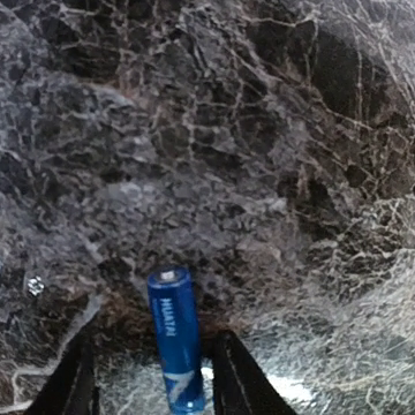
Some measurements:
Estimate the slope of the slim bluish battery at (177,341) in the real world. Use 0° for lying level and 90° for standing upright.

1 degree

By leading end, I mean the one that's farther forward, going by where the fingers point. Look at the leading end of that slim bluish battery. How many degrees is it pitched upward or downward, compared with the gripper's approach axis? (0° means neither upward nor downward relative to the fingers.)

72 degrees upward

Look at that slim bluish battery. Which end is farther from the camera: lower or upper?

the lower end

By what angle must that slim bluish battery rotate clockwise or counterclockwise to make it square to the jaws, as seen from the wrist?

turn it 8 degrees clockwise

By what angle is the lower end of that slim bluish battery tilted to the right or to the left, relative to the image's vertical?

9 degrees to the right

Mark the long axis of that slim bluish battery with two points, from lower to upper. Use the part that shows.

(189,414) and (166,267)

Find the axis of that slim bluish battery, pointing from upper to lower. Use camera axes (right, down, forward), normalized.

[0.12, 0.95, 0.29]

